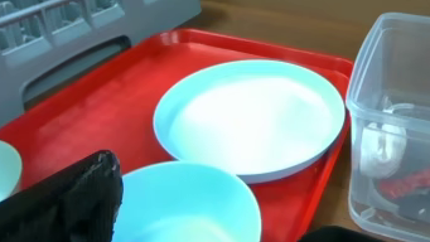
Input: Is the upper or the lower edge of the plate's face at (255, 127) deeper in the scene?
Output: upper
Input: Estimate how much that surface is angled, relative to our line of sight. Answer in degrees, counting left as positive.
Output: 4
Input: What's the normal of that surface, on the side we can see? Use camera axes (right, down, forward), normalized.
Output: x=-0.10, y=-0.78, z=-0.62
